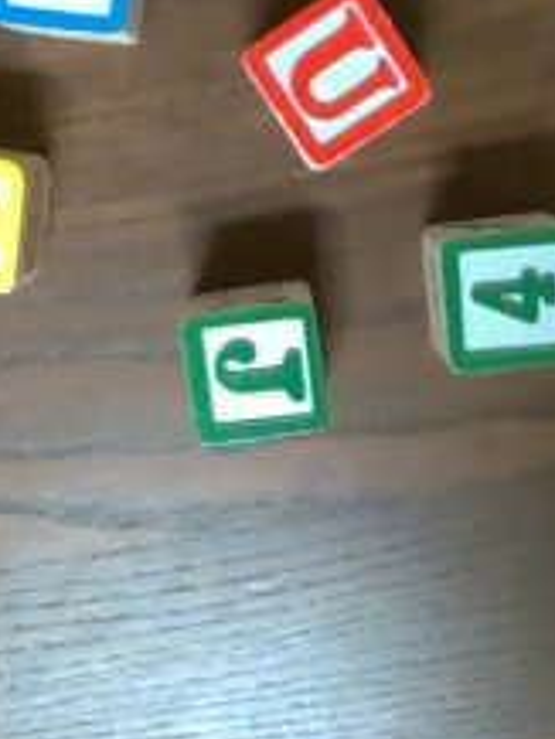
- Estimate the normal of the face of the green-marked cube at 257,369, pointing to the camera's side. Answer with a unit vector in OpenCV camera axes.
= x=0.00, y=0.20, z=-0.98
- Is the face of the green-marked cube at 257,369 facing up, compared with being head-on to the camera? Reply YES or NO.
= NO
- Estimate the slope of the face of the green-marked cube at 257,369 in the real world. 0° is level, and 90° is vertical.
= 1°
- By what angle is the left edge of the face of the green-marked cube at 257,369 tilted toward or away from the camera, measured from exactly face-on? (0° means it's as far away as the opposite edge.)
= away by 1°
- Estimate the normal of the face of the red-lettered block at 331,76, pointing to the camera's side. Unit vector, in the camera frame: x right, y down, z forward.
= x=0.00, y=0.22, z=-0.97
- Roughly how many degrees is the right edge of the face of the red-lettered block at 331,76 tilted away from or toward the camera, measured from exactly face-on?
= away by 3°
